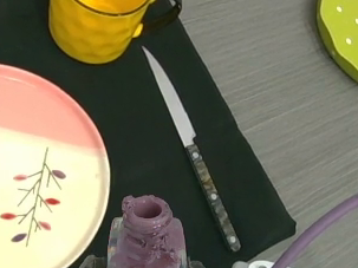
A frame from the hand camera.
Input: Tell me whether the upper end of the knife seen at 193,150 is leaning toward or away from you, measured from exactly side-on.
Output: Away
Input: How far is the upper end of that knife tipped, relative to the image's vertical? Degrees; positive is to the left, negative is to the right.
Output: 23
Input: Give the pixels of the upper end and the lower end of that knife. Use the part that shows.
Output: 148,45 and 235,251
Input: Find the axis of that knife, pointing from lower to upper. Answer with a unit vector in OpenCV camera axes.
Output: x=-0.36, y=-0.86, z=0.36
